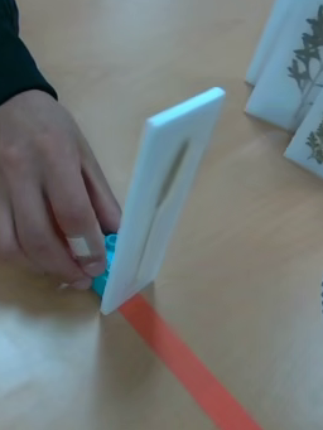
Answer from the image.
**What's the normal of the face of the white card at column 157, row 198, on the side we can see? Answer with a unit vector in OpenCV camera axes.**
[0.72, 0.60, -0.34]

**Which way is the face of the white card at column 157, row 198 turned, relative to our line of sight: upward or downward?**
Down.

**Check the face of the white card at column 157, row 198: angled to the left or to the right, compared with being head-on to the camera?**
Right.

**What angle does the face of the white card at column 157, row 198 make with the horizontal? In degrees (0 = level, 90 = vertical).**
88 degrees.

